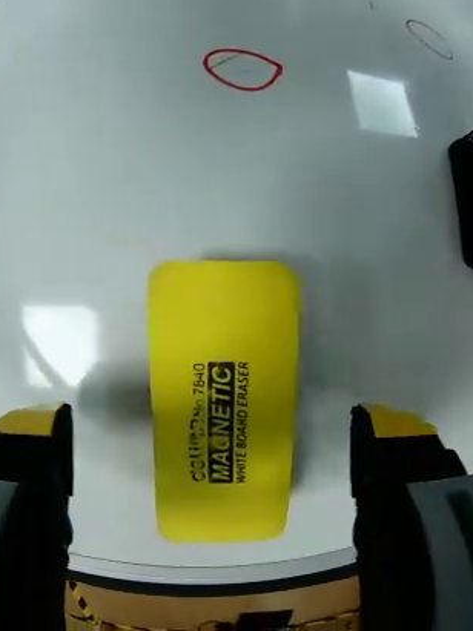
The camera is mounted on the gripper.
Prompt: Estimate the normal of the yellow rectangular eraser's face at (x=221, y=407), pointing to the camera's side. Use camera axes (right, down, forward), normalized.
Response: [0.06, 0.03, -1.00]

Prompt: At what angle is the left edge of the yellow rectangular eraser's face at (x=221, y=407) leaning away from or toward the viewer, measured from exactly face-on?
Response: toward the viewer by 1 degree

